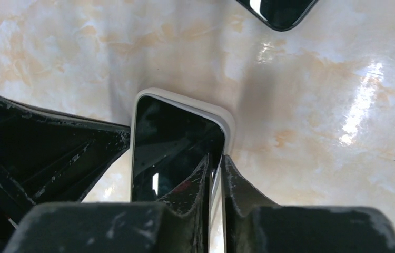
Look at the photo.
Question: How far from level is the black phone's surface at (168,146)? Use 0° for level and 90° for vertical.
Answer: 5 degrees

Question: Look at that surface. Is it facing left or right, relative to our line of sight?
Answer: left

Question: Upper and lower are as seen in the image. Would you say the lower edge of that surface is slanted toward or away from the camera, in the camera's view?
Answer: away

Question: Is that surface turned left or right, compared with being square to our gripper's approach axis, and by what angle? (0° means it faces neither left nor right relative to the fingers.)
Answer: left by 17 degrees

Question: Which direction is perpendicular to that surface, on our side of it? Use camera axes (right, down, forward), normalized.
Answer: (-0.34, 0.26, -0.90)

